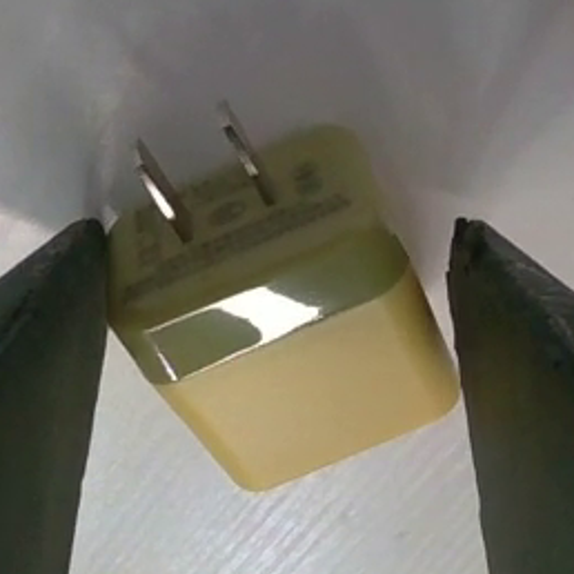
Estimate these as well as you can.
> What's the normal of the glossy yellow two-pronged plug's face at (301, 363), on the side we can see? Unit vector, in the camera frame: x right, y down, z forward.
[0.12, 0.65, -0.75]
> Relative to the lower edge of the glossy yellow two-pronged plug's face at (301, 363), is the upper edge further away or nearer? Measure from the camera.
Nearer
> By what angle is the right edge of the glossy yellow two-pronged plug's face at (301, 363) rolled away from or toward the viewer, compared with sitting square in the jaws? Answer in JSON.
{"direction": "away", "degrees": 7}
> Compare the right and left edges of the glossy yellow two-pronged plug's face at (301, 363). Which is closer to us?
The left edge
